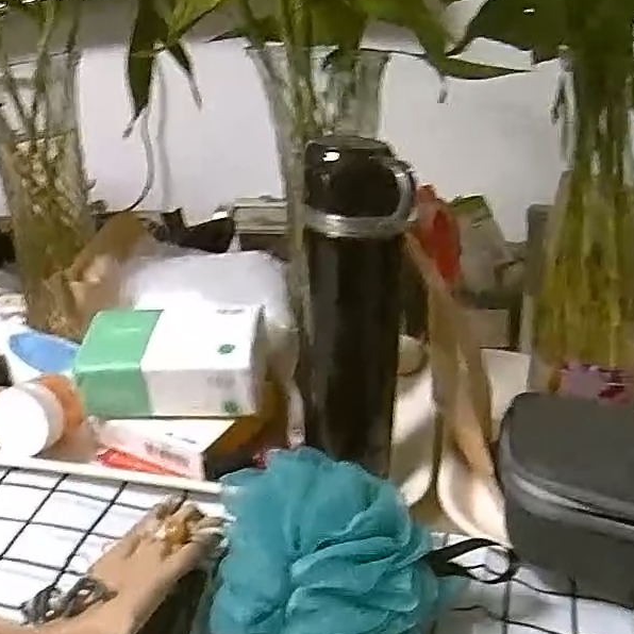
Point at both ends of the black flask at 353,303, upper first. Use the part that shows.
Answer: 353,135 and 342,472
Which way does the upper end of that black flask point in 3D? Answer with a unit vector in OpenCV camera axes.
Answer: x=0.05, y=-0.92, z=-0.39
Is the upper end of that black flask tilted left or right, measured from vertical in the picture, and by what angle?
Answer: 2° right
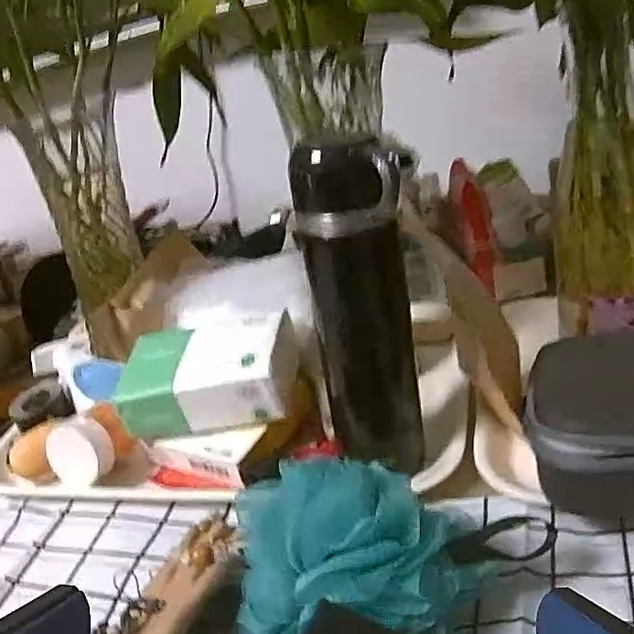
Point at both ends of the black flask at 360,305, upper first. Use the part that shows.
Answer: 329,133 and 389,479
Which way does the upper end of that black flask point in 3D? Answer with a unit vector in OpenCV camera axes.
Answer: x=-0.18, y=-0.89, z=-0.41
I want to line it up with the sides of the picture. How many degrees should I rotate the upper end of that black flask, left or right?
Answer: Turn it 10° right
